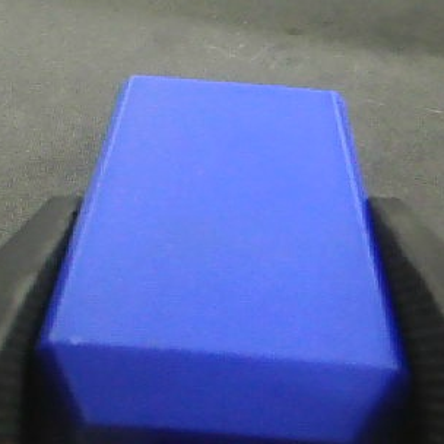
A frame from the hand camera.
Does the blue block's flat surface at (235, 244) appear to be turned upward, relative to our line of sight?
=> yes
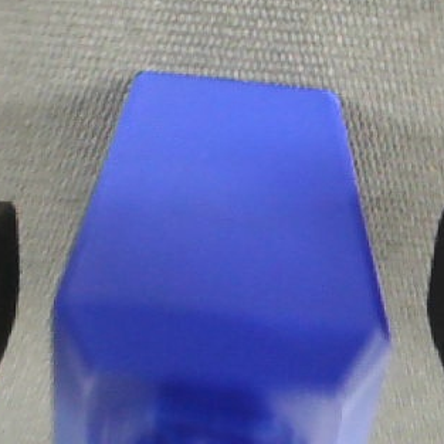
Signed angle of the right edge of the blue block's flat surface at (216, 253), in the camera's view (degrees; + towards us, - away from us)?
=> -5
